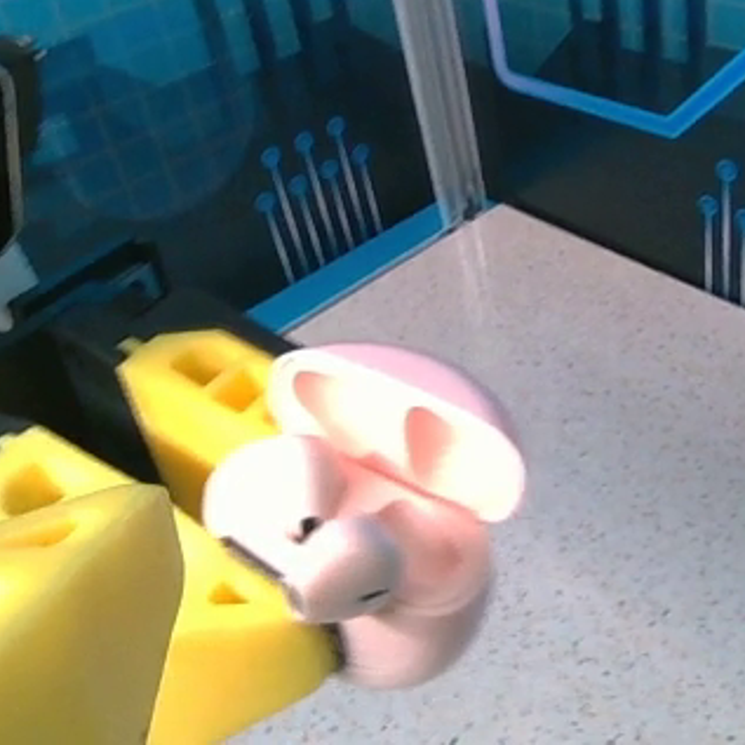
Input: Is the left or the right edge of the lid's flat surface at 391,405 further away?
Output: The left edge
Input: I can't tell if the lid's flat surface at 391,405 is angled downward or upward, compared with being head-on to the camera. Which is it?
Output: Down
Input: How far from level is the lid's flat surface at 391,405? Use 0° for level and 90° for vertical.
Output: 73 degrees
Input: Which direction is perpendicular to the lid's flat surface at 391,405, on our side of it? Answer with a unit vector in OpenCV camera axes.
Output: x=-0.50, y=0.41, z=-0.77
